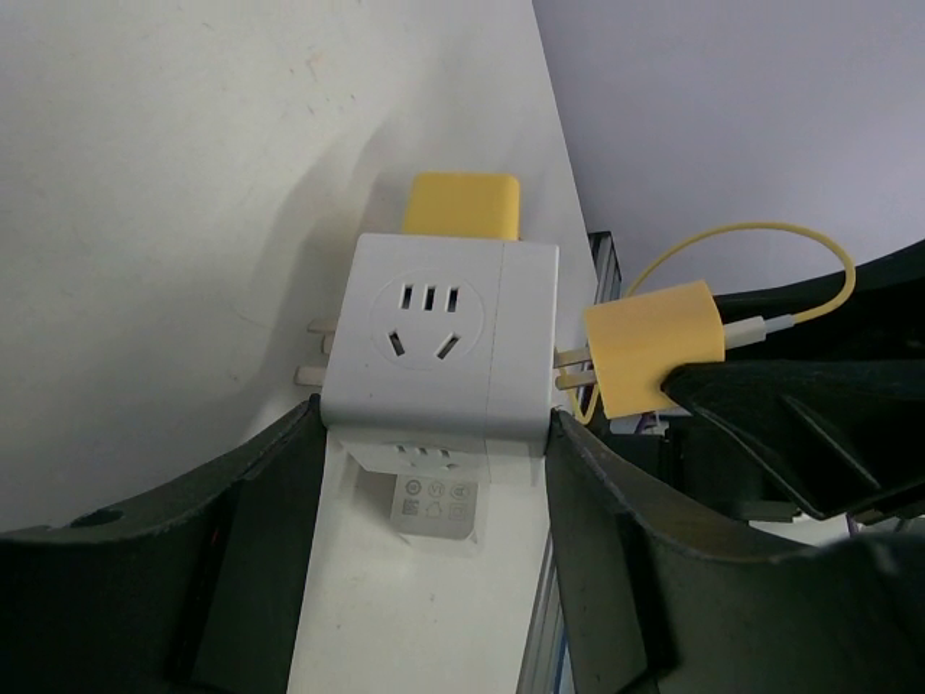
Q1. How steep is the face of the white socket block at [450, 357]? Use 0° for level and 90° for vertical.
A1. 69 degrees

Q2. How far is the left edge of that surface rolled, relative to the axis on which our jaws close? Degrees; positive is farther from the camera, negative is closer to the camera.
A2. 3

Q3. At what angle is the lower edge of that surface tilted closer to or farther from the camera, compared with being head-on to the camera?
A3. closer by 26 degrees

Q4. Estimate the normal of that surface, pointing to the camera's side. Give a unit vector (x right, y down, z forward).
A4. x=-0.04, y=-0.45, z=-0.89

